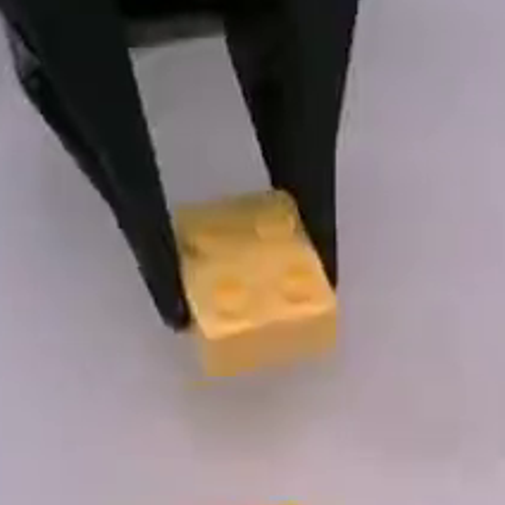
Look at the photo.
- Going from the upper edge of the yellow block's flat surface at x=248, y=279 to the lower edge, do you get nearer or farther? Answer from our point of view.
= nearer
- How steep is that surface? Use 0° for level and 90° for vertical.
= 2°
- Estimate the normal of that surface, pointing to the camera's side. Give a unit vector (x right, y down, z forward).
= (0.02, -0.64, -0.77)
